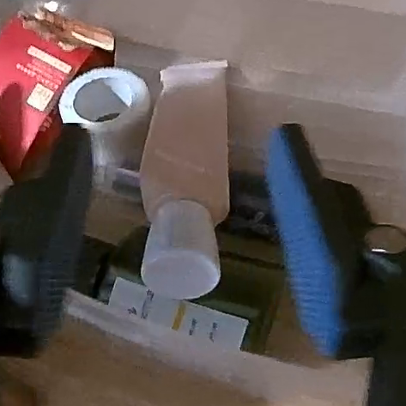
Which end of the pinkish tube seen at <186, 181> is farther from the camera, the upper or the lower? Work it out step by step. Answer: Ends: upper <190, 59>; lower <182, 302>
Axis, lower to upper (right, down, forward): x=-0.01, y=-0.59, z=0.81
Result: Upper
